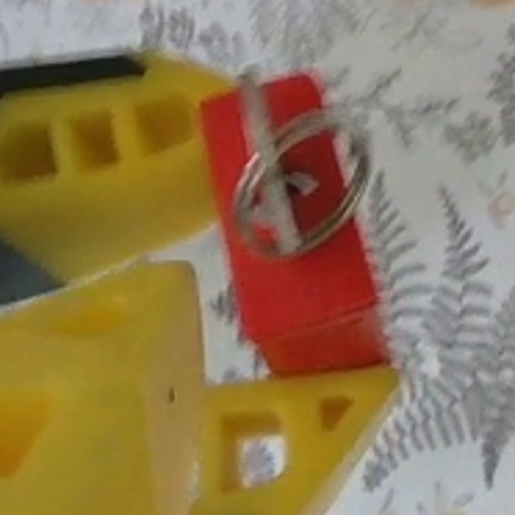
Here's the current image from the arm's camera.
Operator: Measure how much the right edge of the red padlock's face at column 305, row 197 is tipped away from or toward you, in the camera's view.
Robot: Toward by 7°
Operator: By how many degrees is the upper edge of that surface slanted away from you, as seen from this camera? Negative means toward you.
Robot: 20
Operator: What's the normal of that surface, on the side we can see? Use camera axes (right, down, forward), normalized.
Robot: x=-0.15, y=-0.30, z=-0.94
